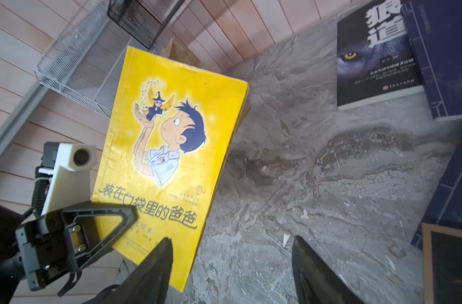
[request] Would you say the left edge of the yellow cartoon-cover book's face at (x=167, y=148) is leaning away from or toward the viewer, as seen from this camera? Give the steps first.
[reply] Normal (right, down, forward): (-0.26, 0.02, -0.97)
Result: Away.
